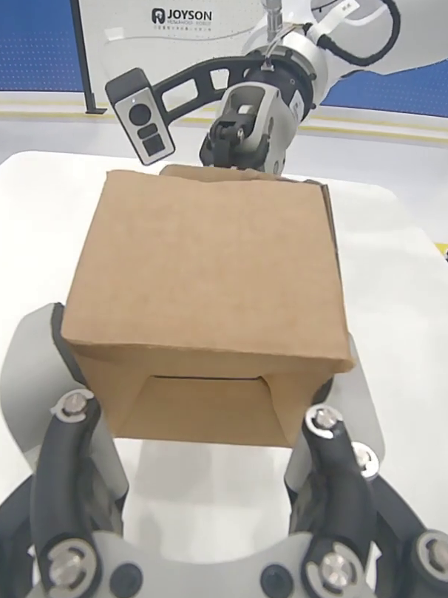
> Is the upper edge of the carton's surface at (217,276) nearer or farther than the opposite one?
Farther.
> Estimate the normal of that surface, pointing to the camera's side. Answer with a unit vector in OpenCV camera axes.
x=0.05, y=-0.66, z=-0.75
